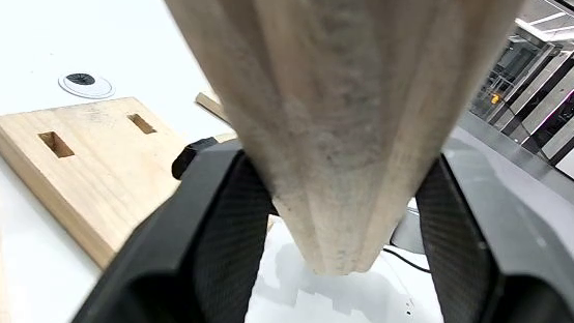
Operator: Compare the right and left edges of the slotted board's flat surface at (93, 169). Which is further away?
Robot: The right edge.
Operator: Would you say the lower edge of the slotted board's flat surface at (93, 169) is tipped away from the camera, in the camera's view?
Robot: No.
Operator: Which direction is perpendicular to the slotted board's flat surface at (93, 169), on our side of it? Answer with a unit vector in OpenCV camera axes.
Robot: (0.44, -0.72, -0.53)
